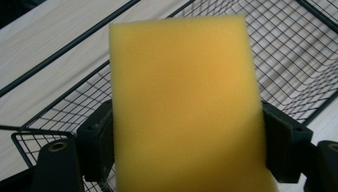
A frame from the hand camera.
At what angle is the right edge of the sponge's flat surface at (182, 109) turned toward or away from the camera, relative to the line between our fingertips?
2 degrees away from the camera
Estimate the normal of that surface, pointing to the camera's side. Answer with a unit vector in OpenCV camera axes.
(0.04, -0.12, -0.99)
